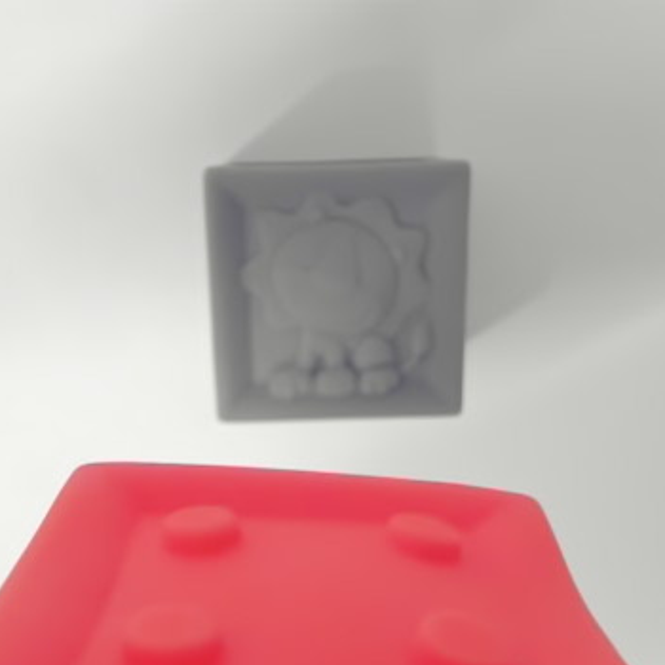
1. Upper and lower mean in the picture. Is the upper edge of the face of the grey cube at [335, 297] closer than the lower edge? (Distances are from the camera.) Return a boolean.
true
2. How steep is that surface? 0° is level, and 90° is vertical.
2°
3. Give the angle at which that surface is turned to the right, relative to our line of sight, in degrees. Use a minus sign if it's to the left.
-1
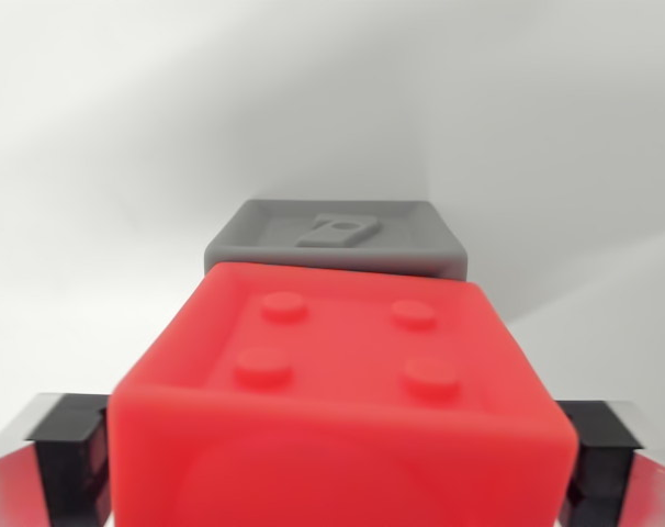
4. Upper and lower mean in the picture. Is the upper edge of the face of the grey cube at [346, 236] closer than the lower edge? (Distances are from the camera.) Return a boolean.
false
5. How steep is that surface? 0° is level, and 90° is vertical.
90°
